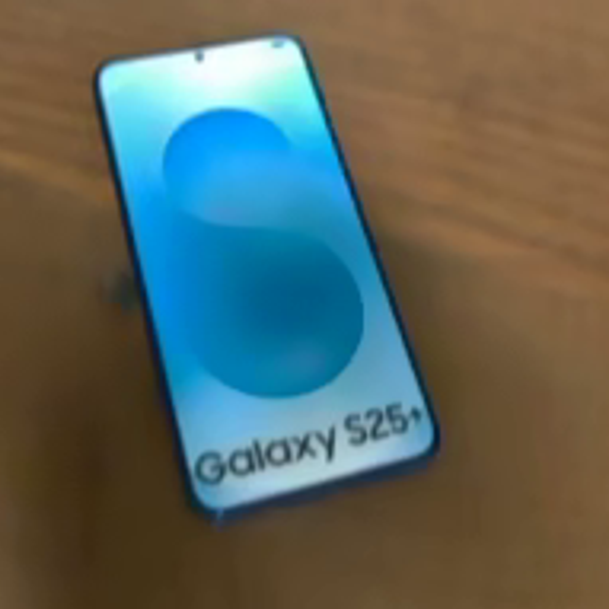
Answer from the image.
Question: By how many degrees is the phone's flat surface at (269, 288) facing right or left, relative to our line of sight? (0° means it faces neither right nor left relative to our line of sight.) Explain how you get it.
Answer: Normal (right, down, forward): (0.13, -0.41, -0.90)
Result: 6° right

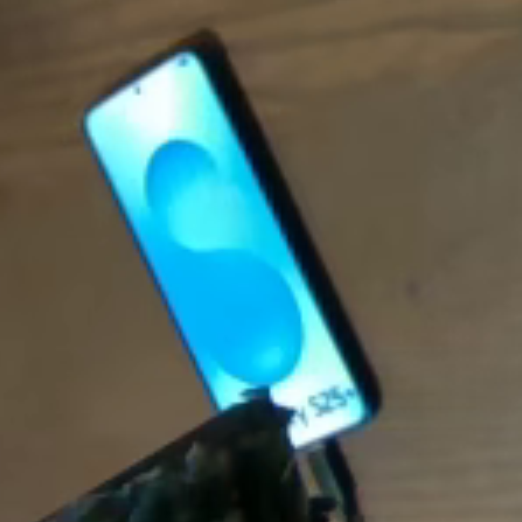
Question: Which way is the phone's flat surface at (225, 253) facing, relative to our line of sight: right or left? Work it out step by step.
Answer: Normal (right, down, forward): (-0.69, 0.30, -0.65)
Result: Left

